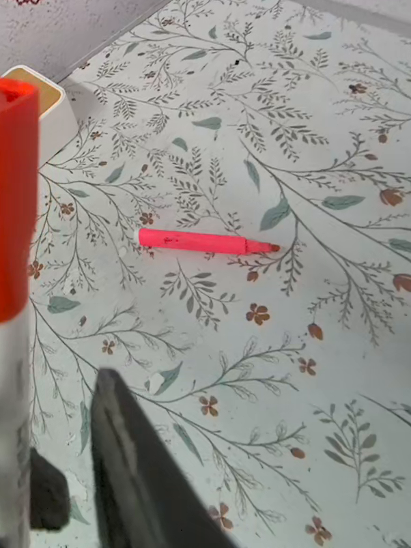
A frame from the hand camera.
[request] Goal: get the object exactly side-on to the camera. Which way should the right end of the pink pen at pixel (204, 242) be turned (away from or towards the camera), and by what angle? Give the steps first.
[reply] Ends: right (280, 249); left (137, 237)
Axis, left to right (right, down, forward): [0.99, 0.06, -0.11]
Result: Turn it away from the camera by 6 deg
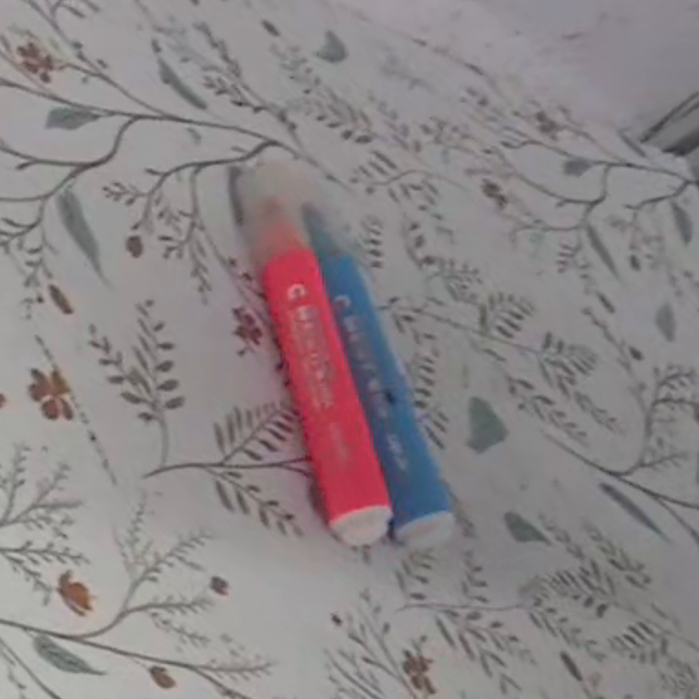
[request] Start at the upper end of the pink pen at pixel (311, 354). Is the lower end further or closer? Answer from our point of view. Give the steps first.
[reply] Ends: lower (364, 546); upper (258, 159)
Axis, upper to lower (right, down, forward): [0.25, 0.78, -0.57]
Result: Closer
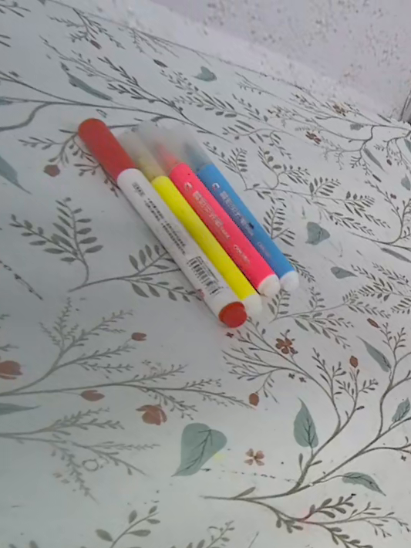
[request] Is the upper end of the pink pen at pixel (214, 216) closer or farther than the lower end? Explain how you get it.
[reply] Ends: upper (141, 123); lower (276, 295)
Axis, lower to upper (right, down, forward): [-0.47, -0.66, 0.59]
Result: Farther
